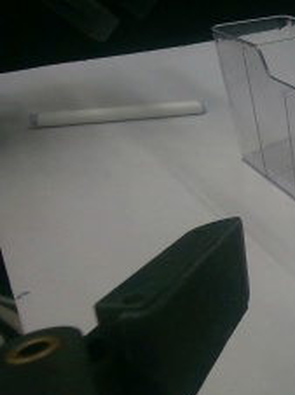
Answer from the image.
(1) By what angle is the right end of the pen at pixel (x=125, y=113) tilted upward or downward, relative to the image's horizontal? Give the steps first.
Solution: Ends: right (x=204, y=107); left (x=29, y=121)
Result: 4 degrees upward.
